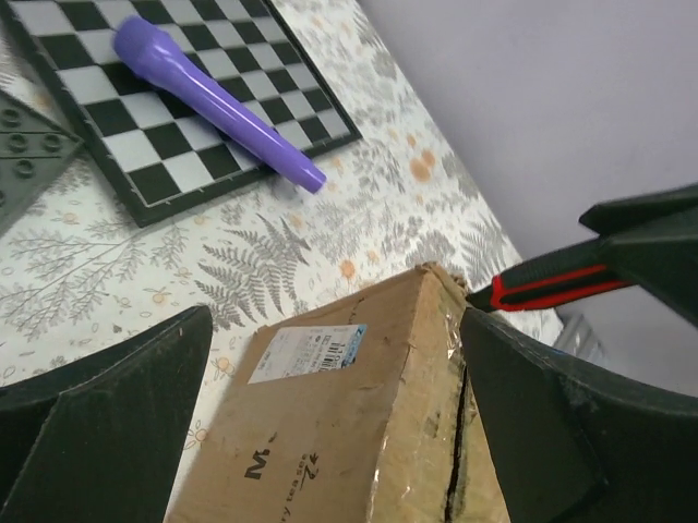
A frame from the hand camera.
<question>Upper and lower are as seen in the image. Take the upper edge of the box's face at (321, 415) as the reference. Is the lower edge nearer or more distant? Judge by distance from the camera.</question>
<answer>Nearer.</answer>
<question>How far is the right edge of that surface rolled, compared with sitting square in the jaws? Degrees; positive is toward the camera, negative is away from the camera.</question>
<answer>48</answer>
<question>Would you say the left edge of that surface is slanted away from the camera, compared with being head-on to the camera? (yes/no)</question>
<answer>Yes.</answer>
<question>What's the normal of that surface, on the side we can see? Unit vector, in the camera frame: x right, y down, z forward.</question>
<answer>(-0.73, -0.57, -0.37)</answer>
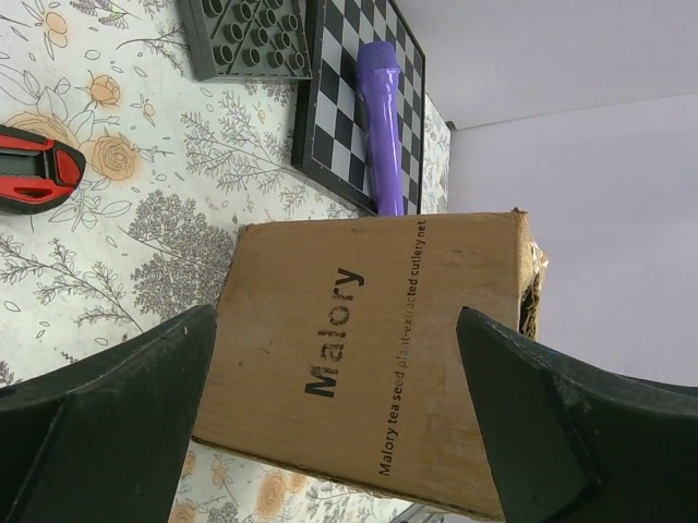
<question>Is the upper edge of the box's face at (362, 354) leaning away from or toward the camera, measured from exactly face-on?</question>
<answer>Away.</answer>
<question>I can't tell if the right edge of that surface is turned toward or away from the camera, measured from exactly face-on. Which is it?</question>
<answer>Toward.</answer>
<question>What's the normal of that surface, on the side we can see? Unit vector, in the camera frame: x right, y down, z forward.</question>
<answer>(-0.44, -0.38, -0.82)</answer>
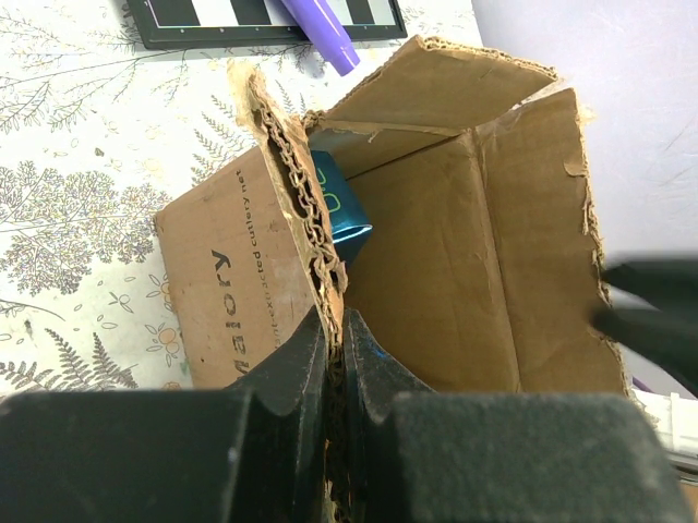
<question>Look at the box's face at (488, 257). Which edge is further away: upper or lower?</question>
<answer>Lower.</answer>
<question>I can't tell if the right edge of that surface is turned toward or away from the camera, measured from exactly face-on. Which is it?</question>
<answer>Toward.</answer>
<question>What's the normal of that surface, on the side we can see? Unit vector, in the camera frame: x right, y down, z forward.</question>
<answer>(-0.70, 0.20, -0.68)</answer>
